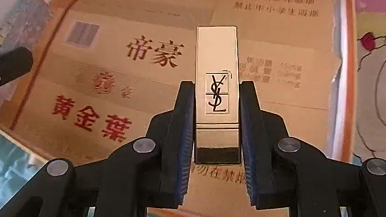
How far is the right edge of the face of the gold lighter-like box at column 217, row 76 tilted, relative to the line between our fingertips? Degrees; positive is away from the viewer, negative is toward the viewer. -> -1
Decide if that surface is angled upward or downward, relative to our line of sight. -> Upward
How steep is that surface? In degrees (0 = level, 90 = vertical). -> 9°
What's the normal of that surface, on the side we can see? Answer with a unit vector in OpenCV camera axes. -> (-0.10, -0.25, -0.96)
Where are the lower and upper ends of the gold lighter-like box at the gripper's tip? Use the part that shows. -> column 218, row 164 and column 214, row 26
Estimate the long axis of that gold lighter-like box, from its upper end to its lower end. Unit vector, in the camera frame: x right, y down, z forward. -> (0.00, 0.98, -0.21)
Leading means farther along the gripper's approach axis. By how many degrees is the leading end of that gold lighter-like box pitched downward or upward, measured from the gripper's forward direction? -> 44° upward
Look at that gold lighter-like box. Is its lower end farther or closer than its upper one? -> Closer
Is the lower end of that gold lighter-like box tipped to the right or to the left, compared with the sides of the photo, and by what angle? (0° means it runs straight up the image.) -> 2° to the right
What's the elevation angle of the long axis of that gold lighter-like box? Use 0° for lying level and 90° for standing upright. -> 9°
